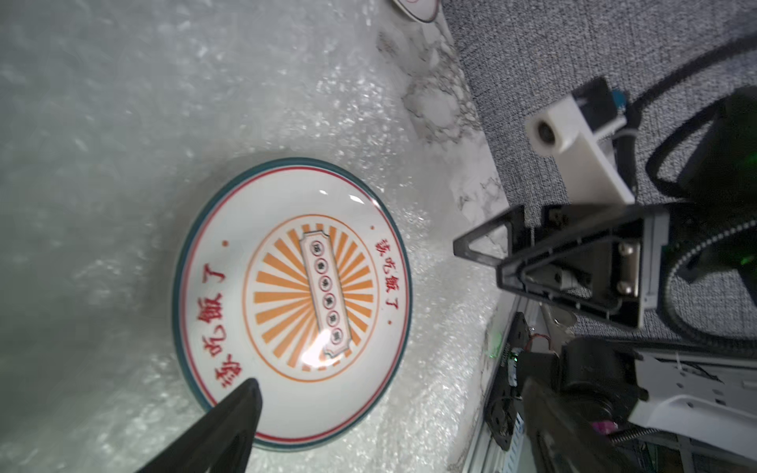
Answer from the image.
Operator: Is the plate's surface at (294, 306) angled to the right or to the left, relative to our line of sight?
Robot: to the right
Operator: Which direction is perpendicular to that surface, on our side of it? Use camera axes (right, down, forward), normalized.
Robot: x=0.70, y=-0.15, z=-0.70
